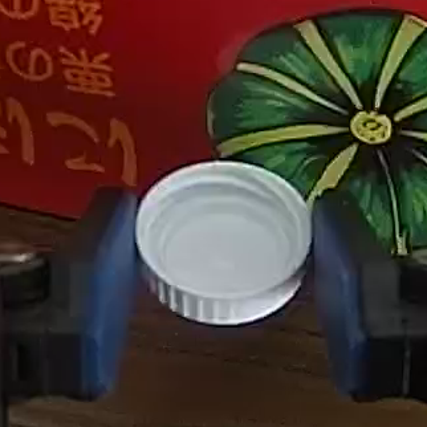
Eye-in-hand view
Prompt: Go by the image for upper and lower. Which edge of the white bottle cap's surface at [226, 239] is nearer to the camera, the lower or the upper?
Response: the lower edge

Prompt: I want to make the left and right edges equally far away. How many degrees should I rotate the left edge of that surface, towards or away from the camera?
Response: turn it 1 deg towards the camera

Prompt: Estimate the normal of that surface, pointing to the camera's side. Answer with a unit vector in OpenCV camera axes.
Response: (-0.02, -0.52, -0.86)

